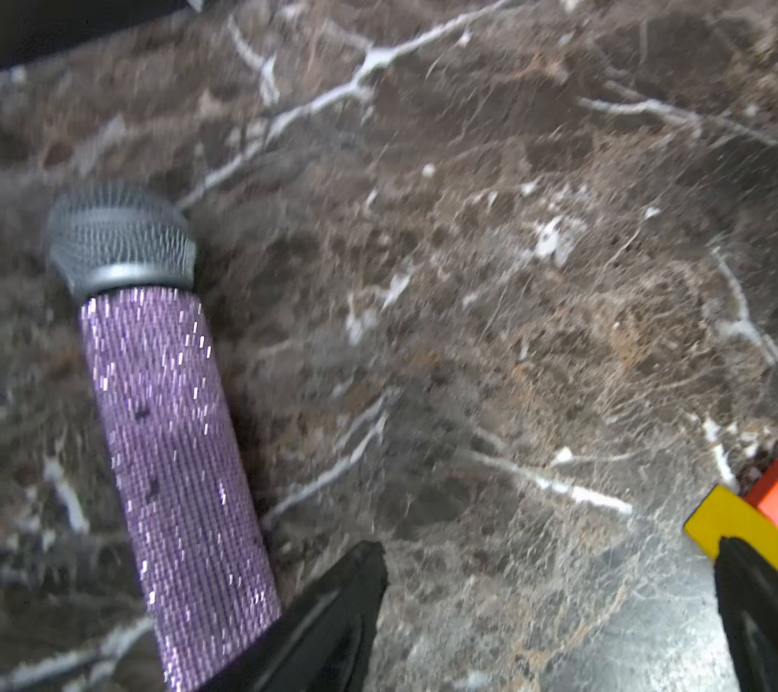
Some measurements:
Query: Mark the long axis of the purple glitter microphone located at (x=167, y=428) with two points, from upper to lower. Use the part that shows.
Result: (x=109, y=182) and (x=225, y=671)
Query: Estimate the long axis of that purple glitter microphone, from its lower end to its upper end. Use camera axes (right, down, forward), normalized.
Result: (-0.31, -0.91, 0.28)
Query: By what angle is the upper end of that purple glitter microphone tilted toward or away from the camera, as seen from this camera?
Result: 17 degrees away
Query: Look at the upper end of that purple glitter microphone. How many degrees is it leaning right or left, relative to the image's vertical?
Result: 13 degrees left
